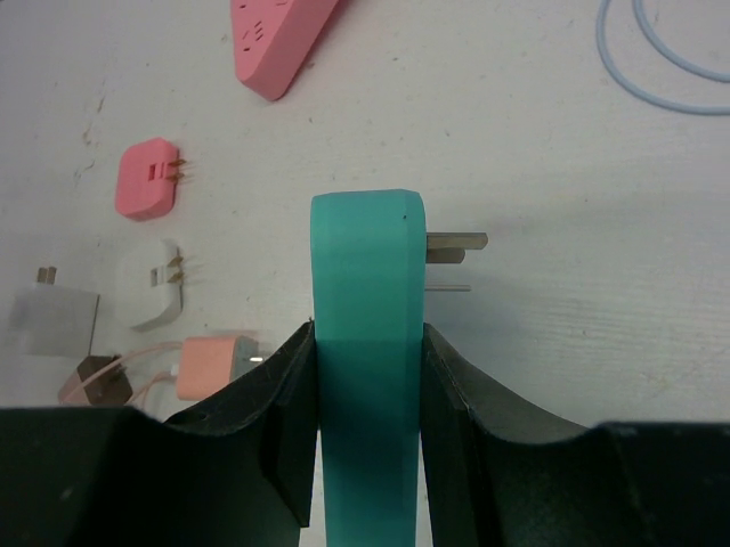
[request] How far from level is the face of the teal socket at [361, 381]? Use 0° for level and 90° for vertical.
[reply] 39°
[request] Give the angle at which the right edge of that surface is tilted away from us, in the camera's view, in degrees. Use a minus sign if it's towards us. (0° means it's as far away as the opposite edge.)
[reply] -4
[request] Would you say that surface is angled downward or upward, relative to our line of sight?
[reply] downward
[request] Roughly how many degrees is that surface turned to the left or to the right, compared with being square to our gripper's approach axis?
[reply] to the left by 2°
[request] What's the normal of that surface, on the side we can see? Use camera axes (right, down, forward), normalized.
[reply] x=-0.06, y=0.32, z=-0.95
